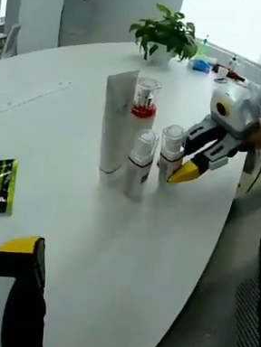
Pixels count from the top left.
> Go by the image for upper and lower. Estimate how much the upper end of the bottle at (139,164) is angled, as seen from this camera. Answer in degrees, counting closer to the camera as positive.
41
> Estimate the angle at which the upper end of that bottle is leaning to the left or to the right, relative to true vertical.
To the left by 1°
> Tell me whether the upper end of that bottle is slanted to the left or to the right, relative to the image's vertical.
To the right
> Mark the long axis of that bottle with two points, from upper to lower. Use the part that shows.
(148,129) and (130,199)
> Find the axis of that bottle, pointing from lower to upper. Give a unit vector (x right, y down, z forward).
x=0.16, y=-0.72, z=-0.68
